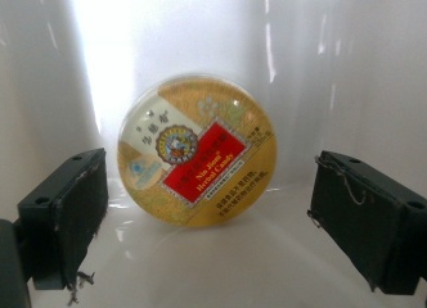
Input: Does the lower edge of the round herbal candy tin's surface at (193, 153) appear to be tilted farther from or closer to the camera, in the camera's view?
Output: Farther.
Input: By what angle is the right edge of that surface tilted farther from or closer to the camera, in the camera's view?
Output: Farther by 4 degrees.
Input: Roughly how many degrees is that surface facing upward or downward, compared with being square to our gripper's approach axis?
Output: Down by 3 degrees.
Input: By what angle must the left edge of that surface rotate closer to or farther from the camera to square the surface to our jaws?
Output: Turn it farther from the camera by 1 degree.
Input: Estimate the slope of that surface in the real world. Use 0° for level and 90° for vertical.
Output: 1 degree.
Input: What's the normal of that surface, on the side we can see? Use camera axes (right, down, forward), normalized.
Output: [0.13, 0.36, -0.92]
